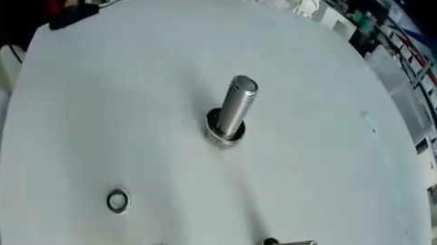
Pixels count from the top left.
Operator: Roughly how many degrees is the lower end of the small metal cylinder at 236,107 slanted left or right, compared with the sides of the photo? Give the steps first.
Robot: Ends: lower 222,136; upper 248,77
Result: 24° left
